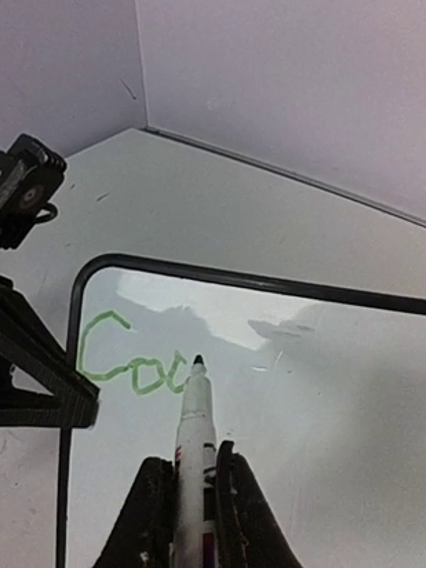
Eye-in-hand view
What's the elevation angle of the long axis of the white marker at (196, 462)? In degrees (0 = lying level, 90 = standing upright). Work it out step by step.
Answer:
Ends: lower (194, 567); upper (197, 356)
Axis, upper to lower (right, down, forward): [0.03, 0.29, -0.96]
Up: [-0.03, -0.76, -0.65]
Result: 24°
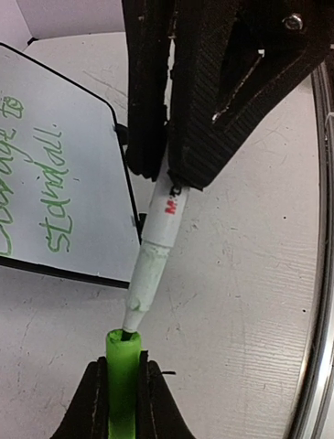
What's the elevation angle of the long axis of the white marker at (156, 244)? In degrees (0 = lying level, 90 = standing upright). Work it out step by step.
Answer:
Ends: upper (179, 155); lower (130, 333)
Axis, lower to upper (right, down, forward): [0.26, -0.96, -0.14]
Up: [-0.11, -0.50, -0.86]
Result: 35°
